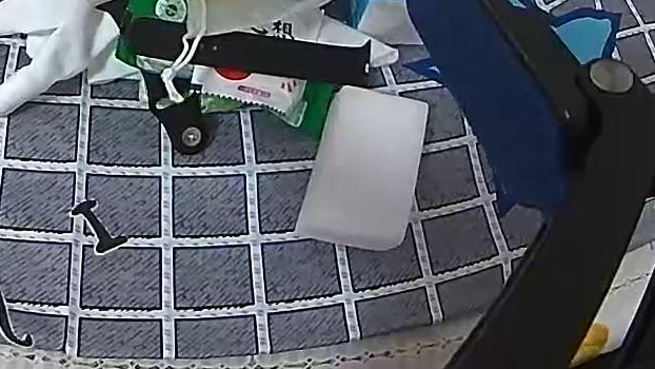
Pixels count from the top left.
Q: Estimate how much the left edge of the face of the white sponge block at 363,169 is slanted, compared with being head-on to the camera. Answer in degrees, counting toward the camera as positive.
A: 15
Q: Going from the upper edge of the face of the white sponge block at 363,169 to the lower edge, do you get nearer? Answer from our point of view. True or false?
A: True
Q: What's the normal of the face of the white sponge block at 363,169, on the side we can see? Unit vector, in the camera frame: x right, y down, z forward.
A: [0.20, -0.23, -0.95]
